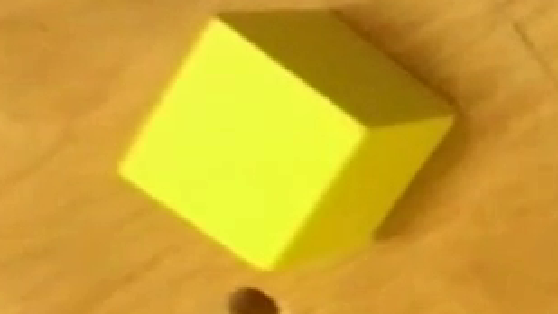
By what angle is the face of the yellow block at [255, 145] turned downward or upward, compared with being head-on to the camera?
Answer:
down by 17 degrees
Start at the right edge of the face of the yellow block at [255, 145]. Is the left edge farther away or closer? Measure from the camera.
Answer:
farther away
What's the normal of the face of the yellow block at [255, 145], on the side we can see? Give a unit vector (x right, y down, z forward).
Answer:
x=-0.46, y=0.26, z=-0.85
